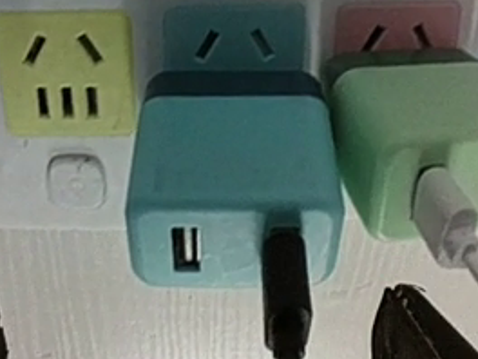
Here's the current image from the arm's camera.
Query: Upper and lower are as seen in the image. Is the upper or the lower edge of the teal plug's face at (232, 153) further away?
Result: The upper edge.
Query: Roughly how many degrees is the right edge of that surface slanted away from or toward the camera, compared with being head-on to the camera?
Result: 0°.
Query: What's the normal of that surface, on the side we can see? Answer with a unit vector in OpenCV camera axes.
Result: [0.01, -0.72, -0.70]
